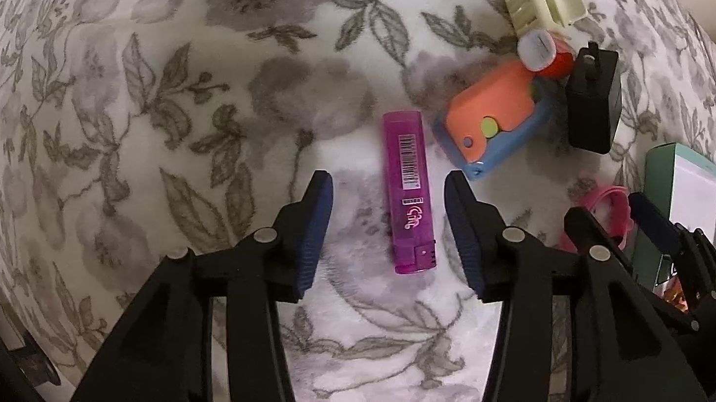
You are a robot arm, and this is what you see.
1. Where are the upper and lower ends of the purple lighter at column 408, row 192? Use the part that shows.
column 401, row 111 and column 415, row 272
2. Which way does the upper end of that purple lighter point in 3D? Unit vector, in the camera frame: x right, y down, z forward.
(-0.07, -0.99, -0.08)
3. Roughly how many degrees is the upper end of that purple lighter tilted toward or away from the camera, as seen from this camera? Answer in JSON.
{"direction": "toward", "degrees": 4}
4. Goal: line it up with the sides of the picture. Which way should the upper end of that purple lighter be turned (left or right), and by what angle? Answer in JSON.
{"turn": "right", "degrees": 5}
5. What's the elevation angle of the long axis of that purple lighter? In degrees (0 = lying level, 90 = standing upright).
2°
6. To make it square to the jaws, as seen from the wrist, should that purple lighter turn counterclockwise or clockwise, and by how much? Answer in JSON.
{"turn": "clockwise", "degrees": 5}
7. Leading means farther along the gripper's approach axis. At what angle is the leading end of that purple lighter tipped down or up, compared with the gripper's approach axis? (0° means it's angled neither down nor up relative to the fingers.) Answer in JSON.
{"direction": "up", "degrees": 60}
